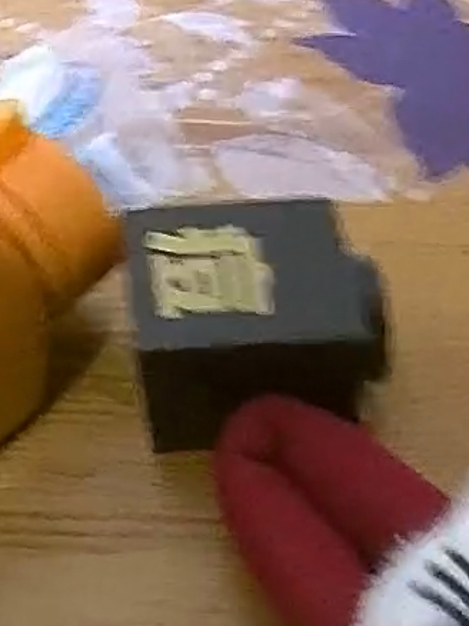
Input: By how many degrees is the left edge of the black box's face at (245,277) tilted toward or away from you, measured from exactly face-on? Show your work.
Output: Normal (right, down, forward): [-0.01, -0.63, -0.78]
Result: 0 degrees
